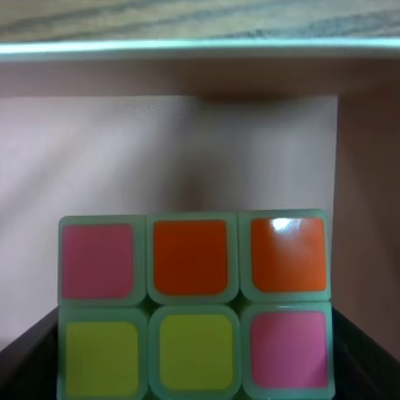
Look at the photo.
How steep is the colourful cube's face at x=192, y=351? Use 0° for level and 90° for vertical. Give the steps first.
Normal (right, down, forward): x=0.00, y=-0.06, z=-1.00
Up: x=-0.04, y=0.13, z=-0.99
Result: 11 degrees
